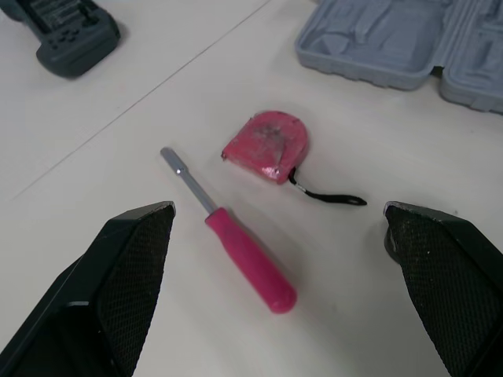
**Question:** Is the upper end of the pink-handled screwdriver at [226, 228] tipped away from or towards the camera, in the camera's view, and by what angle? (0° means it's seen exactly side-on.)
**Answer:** Away by 38°

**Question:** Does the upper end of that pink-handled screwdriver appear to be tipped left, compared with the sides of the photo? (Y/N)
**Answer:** Y

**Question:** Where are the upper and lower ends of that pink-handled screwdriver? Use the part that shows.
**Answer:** [164, 147] and [290, 310]

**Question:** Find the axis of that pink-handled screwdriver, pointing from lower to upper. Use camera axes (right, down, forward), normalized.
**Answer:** x=-0.56, y=-0.58, z=0.60

